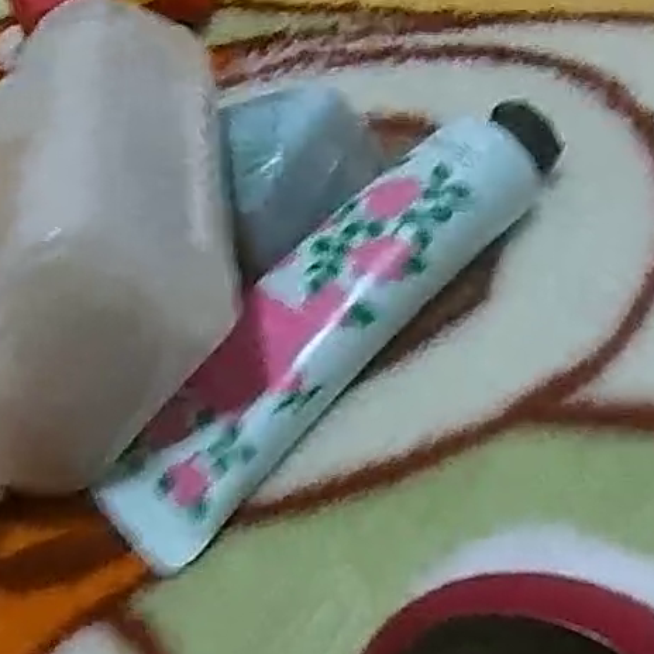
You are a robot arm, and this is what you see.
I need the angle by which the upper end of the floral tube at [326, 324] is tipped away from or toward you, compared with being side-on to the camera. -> 16 degrees away.
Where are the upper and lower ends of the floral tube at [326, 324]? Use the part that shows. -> [537, 111] and [135, 557]
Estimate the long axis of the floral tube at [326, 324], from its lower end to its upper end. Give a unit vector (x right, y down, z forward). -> [0.64, -0.73, 0.24]
